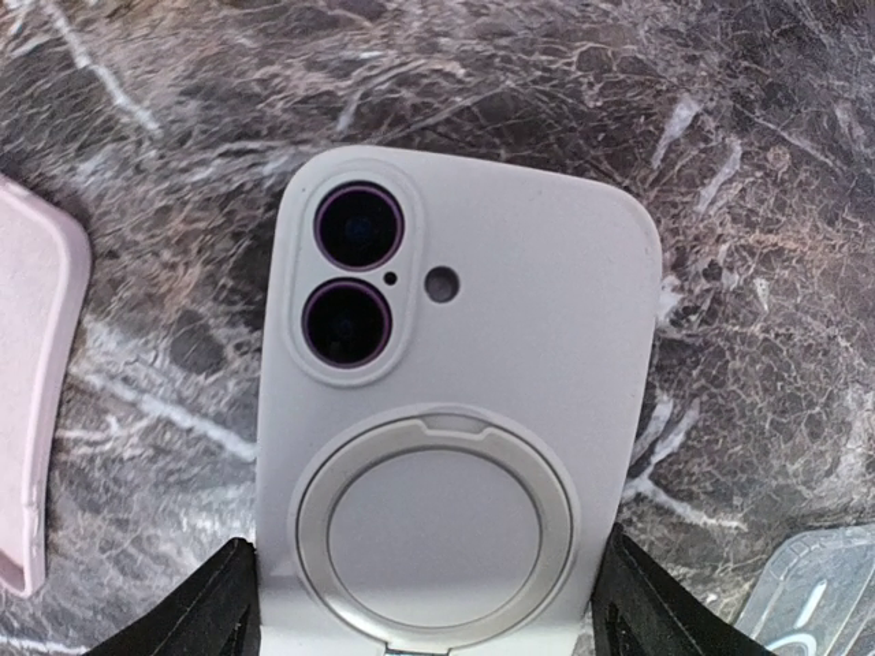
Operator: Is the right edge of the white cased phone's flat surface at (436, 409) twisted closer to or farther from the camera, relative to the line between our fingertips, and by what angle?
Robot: 1° closer to the camera
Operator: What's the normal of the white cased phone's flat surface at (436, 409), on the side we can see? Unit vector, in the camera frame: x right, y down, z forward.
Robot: (0.01, 0.06, -1.00)
